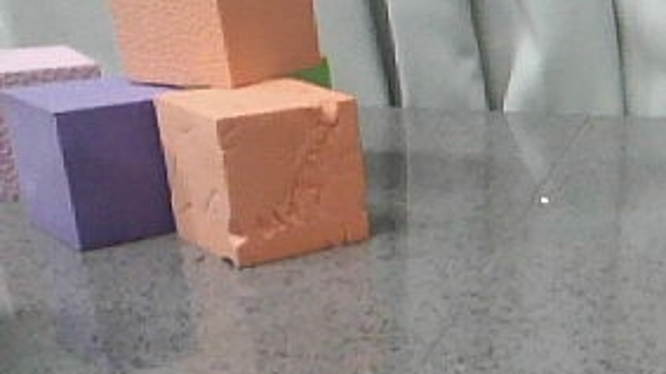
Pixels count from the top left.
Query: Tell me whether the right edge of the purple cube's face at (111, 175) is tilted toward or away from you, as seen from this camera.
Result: Away
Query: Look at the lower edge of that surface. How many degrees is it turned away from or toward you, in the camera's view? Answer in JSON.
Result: {"direction": "away", "degrees": 13}
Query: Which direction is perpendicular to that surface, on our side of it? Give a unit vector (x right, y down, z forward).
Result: [0.45, 0.22, -0.86]
